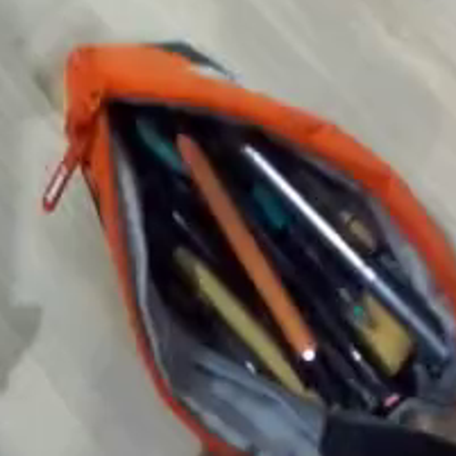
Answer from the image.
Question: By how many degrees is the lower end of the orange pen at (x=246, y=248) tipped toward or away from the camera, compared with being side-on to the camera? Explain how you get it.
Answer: Ends: lower (x=312, y=360); upper (x=180, y=135)
Axis, upper to lower (right, down, forward): [0.49, 0.82, -0.30]
Result: 16 degrees toward.

